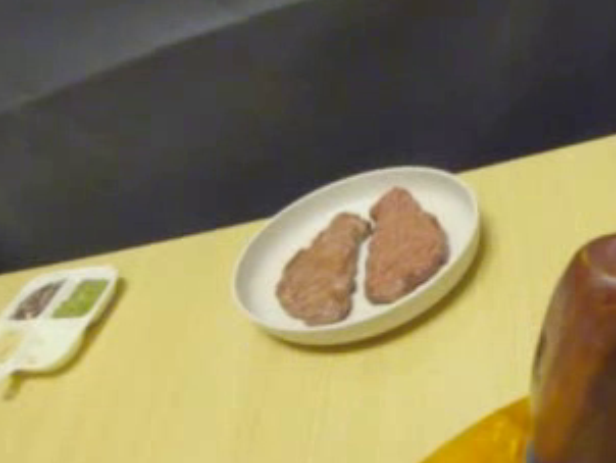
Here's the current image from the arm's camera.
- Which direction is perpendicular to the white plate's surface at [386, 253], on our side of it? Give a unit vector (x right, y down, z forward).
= (-0.44, -0.75, -0.50)
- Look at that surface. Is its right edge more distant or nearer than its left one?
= nearer
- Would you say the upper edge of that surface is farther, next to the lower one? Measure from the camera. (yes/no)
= yes
